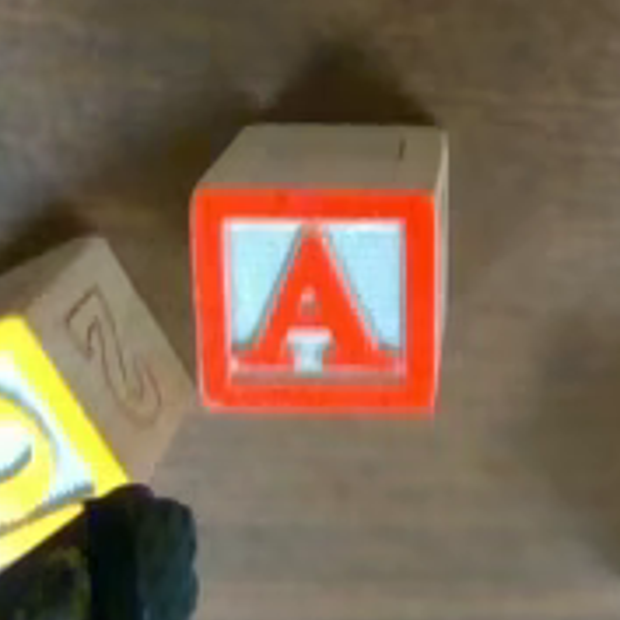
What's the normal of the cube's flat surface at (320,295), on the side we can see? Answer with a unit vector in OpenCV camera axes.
[-0.17, 0.40, -0.90]
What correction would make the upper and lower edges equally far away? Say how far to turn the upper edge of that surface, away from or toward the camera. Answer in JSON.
{"turn": "away", "degrees": 23}
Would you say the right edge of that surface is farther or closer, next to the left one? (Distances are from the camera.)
closer
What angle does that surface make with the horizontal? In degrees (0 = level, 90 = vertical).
0°
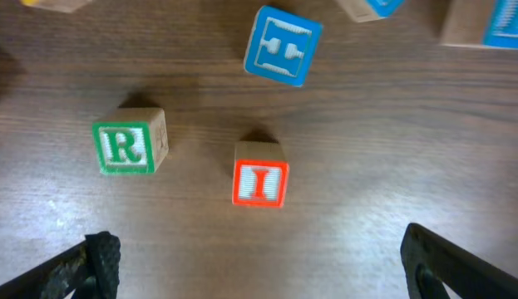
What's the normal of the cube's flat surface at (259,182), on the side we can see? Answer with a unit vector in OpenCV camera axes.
[0.05, 0.37, -0.93]
